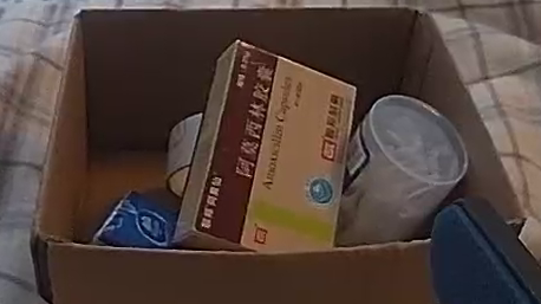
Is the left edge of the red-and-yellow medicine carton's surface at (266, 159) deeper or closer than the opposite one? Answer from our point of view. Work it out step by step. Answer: Normal (right, down, forward): (0.45, -0.29, -0.84)
Result: Closer
